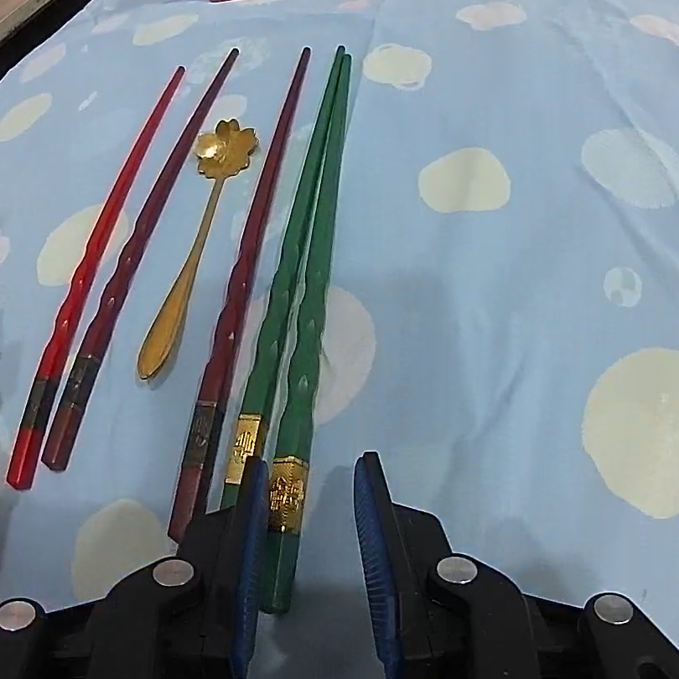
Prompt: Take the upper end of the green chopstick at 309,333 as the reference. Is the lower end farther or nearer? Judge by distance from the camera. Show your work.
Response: Ends: lower 271,613; upper 347,54
Axis, upper to lower (right, down, forward): (-0.08, 0.85, -0.52)
Result: Nearer.

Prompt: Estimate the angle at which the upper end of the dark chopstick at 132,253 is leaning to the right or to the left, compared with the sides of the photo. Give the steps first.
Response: Ends: upper 236,48; lower 52,469
Result: To the right by 24 degrees.

